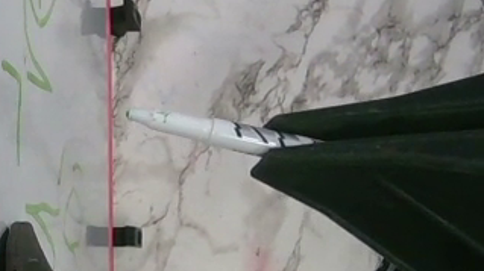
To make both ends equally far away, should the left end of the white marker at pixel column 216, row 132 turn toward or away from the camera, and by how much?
turn it away from the camera by 4°
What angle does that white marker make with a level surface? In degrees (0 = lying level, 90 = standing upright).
36°
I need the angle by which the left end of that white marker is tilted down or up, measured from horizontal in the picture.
up by 10°
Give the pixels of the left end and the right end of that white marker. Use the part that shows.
column 127, row 116 and column 314, row 149
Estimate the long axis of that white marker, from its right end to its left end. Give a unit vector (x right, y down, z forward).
x=-0.98, y=-0.19, z=-0.11
